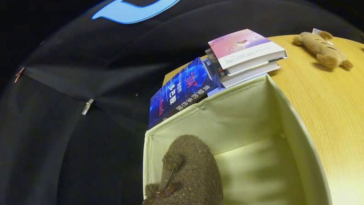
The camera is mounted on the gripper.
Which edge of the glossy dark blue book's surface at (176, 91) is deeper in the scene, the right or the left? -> left
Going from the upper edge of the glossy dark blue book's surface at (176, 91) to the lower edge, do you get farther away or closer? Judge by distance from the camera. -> closer
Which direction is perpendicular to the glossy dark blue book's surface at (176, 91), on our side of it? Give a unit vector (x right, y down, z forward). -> x=-0.74, y=-0.42, z=-0.52
